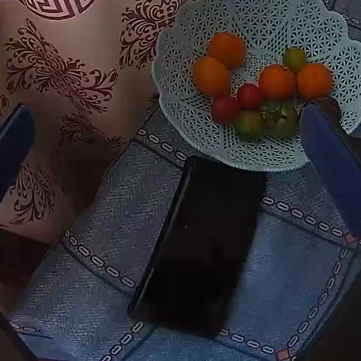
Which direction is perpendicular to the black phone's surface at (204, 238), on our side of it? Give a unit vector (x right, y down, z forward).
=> [0.03, -0.22, -0.98]
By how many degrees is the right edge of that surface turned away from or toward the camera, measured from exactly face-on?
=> Away by 5 deg.
